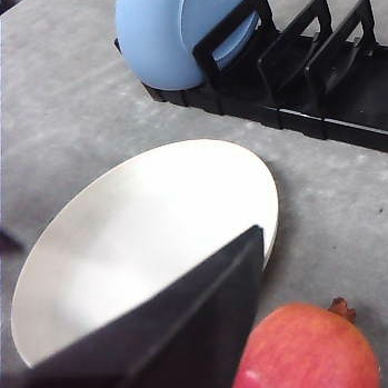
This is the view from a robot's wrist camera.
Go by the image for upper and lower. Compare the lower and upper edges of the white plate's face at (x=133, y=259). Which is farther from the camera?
upper
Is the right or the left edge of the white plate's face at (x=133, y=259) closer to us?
right
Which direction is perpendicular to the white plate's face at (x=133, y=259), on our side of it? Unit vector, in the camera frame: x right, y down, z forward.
(-0.47, -0.60, -0.65)
